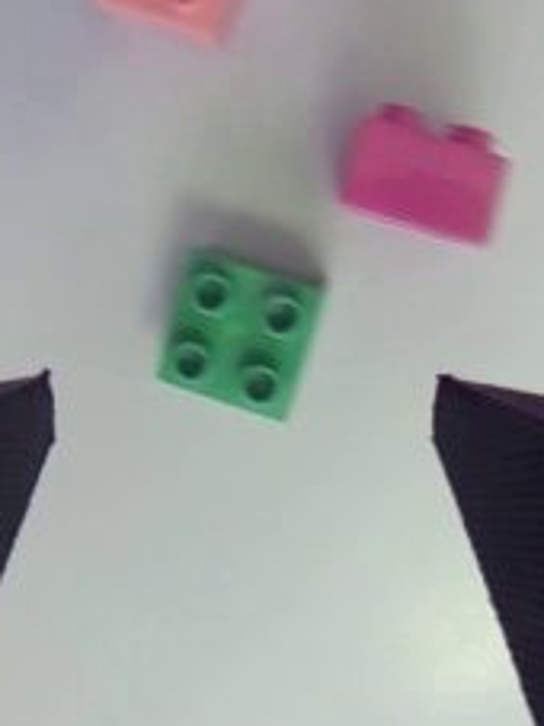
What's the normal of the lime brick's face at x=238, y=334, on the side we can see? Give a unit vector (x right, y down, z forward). [-0.08, 0.19, -0.98]
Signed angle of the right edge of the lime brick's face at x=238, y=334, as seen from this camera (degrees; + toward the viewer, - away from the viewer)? 7
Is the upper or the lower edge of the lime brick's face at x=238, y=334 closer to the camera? upper
